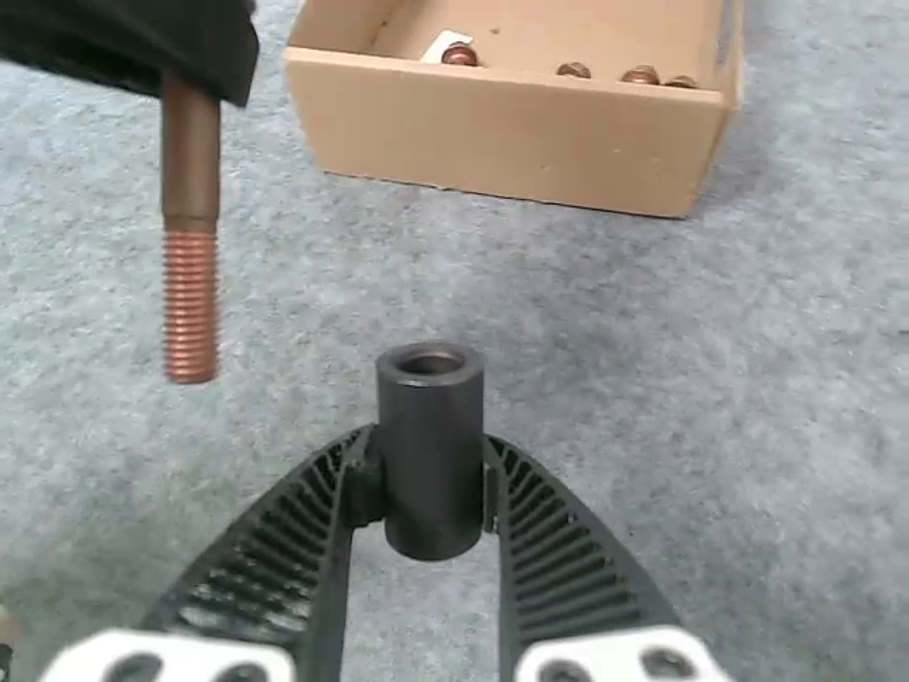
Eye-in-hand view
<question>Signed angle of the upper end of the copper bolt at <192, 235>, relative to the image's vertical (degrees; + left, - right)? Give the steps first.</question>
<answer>Ends: upper <193, 78>; lower <192, 383>
Result: 0</answer>
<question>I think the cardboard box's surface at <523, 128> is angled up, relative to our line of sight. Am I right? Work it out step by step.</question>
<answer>Normal (right, down, forward): x=-0.25, y=0.83, z=-0.49
Result: no</answer>
